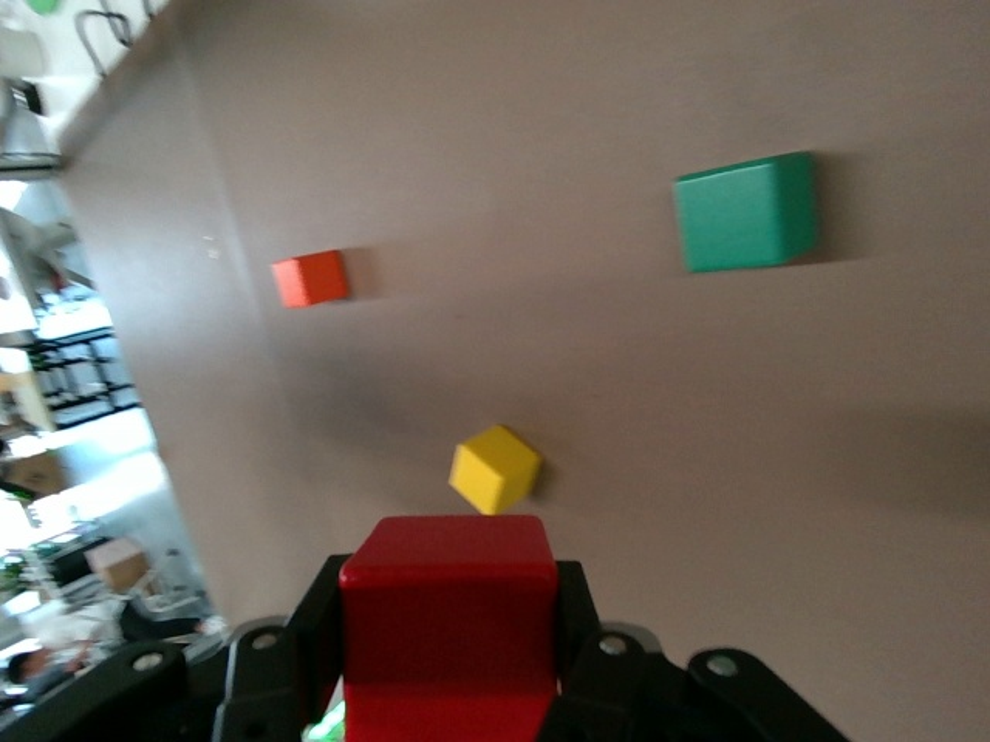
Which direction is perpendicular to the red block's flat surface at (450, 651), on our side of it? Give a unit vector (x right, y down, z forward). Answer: x=-0.01, y=0.05, z=-1.00
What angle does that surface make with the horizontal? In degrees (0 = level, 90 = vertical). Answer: 46 degrees
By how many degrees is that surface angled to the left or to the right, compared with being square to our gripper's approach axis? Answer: 1 degree left
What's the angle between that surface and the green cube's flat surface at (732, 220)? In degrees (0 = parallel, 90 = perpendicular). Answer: 46 degrees
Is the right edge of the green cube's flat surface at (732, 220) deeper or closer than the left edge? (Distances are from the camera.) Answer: Closer
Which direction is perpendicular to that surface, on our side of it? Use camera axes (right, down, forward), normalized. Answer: x=-0.67, y=0.29, z=-0.68
